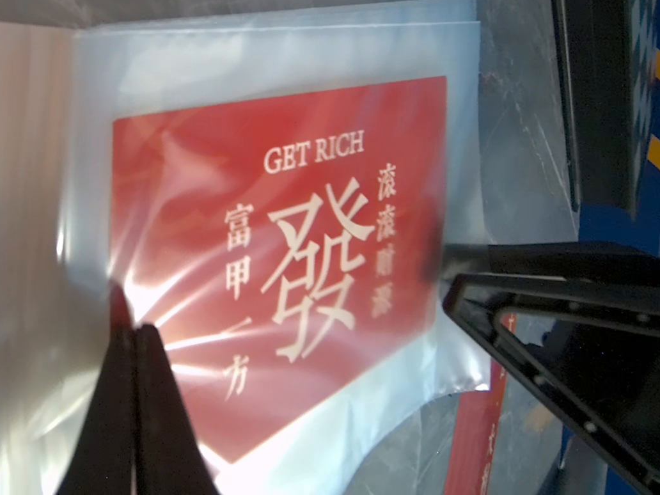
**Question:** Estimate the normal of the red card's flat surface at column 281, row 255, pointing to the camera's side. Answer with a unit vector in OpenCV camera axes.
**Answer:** [0.80, 0.28, -0.53]

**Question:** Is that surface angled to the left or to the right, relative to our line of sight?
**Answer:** right

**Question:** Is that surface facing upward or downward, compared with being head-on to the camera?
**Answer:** down

